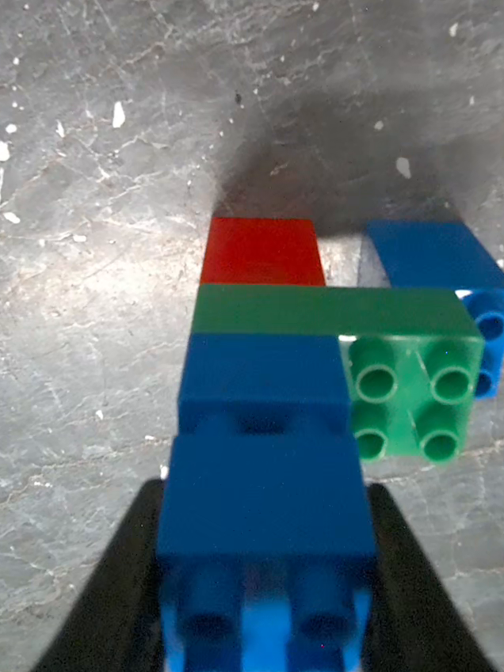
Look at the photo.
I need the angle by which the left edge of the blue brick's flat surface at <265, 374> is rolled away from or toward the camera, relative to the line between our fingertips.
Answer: Toward the camera by 1°.
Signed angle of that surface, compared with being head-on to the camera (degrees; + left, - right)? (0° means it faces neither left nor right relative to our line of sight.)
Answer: -1
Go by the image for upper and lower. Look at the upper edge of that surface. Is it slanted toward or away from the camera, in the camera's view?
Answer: Away from the camera.
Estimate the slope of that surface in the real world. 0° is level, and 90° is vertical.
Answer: 89°.
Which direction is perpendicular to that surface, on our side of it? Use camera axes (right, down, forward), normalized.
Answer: x=0.00, y=-0.81, z=-0.59
